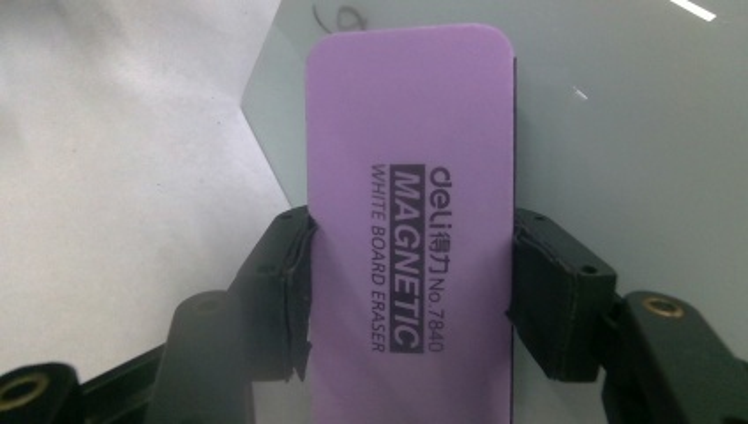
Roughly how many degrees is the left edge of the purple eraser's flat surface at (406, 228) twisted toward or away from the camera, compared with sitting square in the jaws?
Away by 10 degrees.
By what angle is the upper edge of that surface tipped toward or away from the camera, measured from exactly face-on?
Toward by 3 degrees.
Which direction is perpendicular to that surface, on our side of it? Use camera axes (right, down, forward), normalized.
[-0.17, 0.00, -0.98]
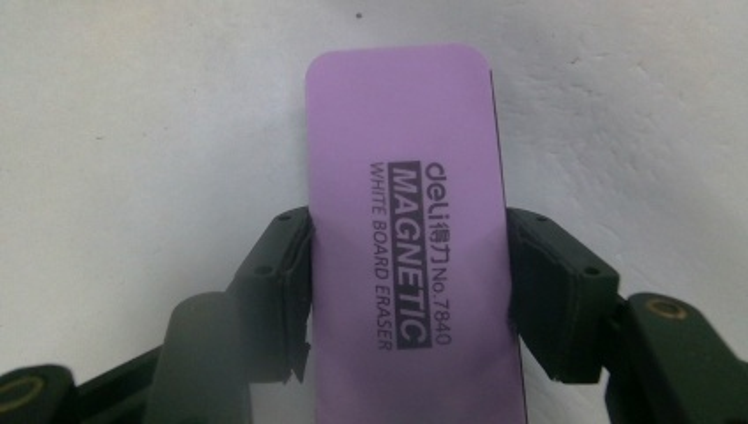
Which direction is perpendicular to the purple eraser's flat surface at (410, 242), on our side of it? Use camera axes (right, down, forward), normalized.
[-0.03, -0.12, -0.99]
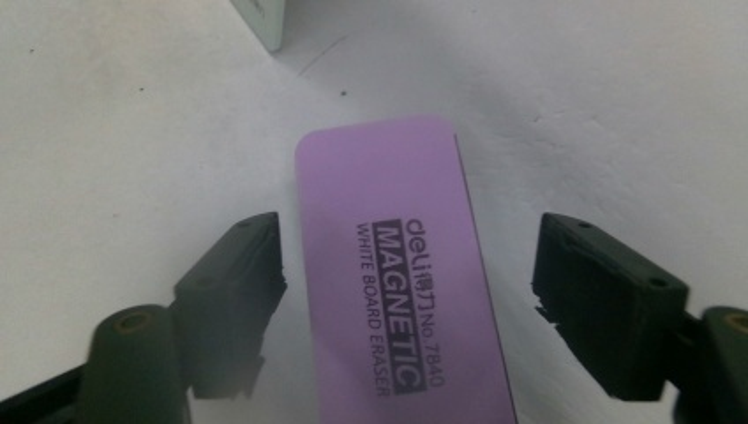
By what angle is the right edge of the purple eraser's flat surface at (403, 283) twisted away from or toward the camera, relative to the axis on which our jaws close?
Toward by 3 degrees.
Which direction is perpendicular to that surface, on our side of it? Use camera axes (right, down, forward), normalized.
[-0.05, -0.26, -0.97]
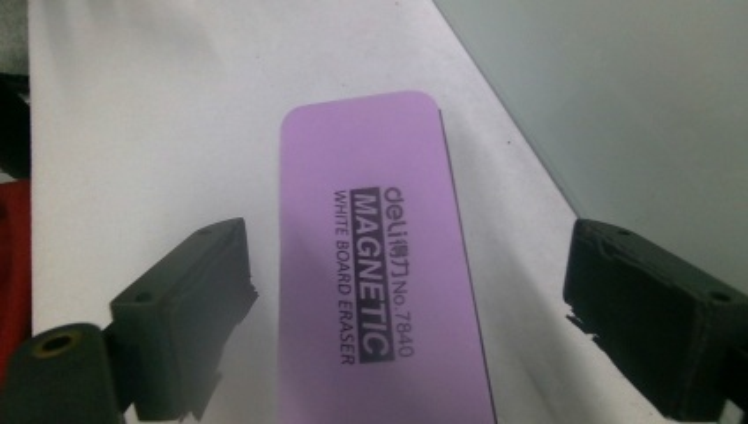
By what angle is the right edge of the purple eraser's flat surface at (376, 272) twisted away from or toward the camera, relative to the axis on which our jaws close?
Toward by 7 degrees.
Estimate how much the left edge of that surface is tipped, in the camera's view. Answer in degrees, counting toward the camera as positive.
-6
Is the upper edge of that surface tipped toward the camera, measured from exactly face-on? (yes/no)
No.
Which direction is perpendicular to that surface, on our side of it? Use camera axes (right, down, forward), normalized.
[-0.11, -0.38, -0.92]
